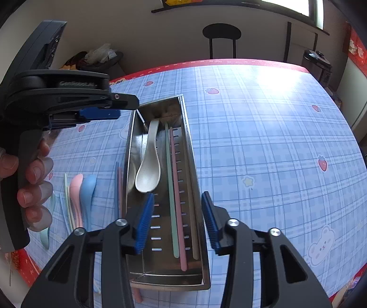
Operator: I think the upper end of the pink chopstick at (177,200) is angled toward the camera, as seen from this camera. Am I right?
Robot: no
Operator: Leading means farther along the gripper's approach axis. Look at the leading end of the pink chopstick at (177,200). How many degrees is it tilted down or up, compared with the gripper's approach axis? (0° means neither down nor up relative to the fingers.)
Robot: up by 43°
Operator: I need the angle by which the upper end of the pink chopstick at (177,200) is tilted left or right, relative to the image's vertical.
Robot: left by 5°
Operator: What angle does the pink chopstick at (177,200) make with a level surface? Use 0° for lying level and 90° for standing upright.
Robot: 2°
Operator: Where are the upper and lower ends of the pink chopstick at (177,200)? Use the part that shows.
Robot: (171,127) and (184,271)
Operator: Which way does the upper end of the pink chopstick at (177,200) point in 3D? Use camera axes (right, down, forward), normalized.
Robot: (-0.11, -0.83, 0.55)
